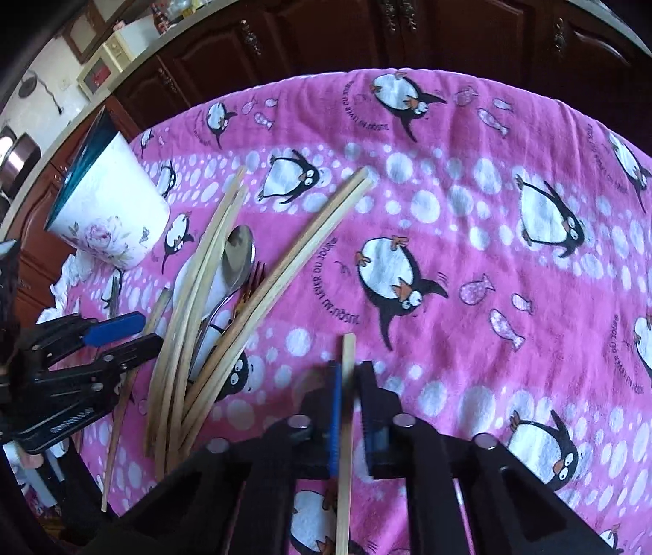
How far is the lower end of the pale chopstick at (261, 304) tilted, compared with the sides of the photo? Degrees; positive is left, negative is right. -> 36
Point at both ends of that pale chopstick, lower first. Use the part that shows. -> (171, 447) and (368, 171)
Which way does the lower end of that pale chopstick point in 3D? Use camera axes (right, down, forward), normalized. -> [-0.57, 0.79, -0.23]
